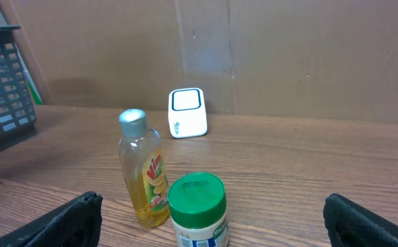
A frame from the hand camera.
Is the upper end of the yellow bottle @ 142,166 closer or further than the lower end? Closer.
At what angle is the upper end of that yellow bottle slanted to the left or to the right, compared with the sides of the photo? To the left by 12°.
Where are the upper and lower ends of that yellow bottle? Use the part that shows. 131,109 and 155,226
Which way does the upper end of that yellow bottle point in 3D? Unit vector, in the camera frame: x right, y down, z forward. (-0.11, -0.95, -0.28)
